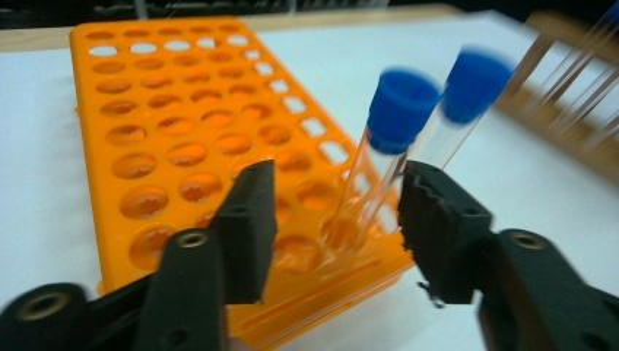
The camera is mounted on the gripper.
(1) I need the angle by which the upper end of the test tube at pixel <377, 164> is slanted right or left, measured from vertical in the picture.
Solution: 24 degrees right
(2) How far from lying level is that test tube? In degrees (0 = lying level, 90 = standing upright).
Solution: 86 degrees
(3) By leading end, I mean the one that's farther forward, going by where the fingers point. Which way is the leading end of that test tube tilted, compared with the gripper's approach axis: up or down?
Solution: down
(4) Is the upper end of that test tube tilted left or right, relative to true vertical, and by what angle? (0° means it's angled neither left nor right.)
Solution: 1 degree right
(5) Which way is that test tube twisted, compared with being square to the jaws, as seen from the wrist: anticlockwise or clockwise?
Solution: clockwise
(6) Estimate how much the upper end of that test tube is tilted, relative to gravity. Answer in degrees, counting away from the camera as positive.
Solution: -4
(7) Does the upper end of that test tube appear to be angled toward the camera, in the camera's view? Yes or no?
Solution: yes
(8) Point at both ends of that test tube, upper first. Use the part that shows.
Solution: <417, 73> and <339, 250>
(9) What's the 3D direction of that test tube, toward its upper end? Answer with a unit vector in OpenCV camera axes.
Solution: [0.14, -0.64, -0.75]
